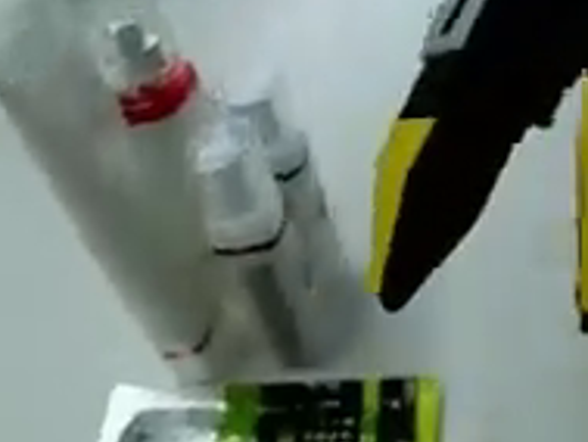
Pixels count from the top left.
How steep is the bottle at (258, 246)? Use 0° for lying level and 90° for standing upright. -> 85 degrees.
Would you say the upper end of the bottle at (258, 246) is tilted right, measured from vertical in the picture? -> Nope.
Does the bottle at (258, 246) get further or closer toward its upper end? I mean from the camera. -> Closer.
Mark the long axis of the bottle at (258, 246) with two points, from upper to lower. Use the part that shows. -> (216, 122) and (300, 368)
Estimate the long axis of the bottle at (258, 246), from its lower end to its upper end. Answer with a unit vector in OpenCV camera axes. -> (-0.23, -0.79, -0.57)
